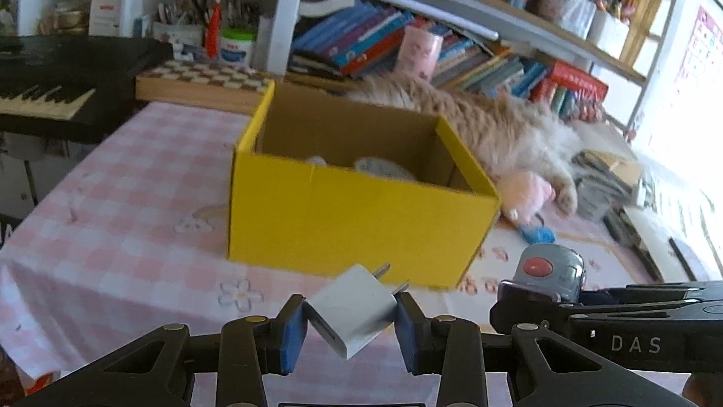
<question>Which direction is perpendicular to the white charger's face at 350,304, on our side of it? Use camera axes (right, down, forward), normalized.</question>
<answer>(0.01, -0.72, -0.70)</answer>
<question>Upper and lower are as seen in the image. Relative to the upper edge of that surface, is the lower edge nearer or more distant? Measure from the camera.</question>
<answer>nearer</answer>
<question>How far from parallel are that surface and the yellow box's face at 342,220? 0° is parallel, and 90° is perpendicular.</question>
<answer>81°</answer>
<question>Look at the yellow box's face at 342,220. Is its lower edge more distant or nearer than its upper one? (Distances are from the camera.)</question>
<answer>more distant</answer>
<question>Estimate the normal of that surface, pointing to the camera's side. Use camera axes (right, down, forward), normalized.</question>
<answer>(0.08, 0.57, -0.82)</answer>
